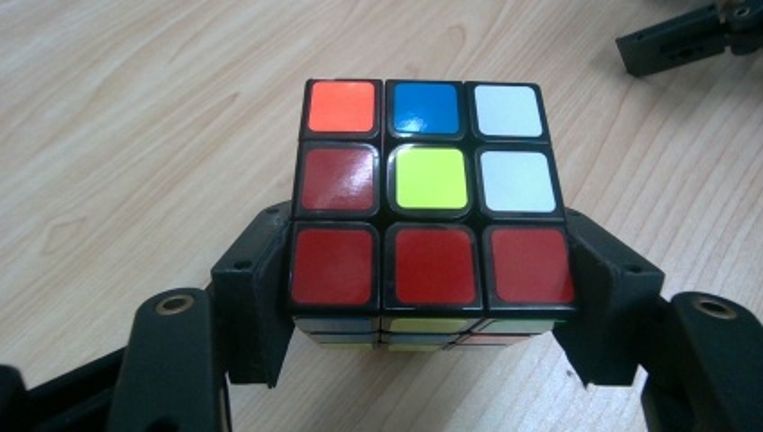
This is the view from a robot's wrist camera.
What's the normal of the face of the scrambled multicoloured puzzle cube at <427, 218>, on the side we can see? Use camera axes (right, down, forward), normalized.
(0.01, -0.37, -0.93)
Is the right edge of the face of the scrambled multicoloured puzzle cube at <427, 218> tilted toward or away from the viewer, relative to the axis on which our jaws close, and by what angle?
0°
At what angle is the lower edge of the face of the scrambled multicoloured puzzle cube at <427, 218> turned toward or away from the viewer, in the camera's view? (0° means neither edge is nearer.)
21° toward the viewer
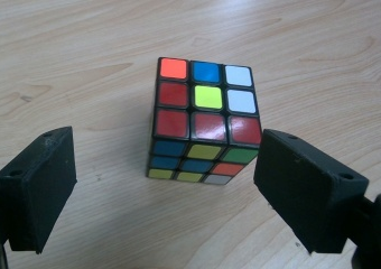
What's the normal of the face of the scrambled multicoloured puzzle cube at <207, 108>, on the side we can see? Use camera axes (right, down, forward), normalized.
(0.23, -0.47, -0.85)
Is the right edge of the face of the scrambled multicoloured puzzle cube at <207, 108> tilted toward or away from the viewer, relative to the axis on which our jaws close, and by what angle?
4° away from the viewer
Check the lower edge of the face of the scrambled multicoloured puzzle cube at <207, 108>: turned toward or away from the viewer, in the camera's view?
toward the viewer
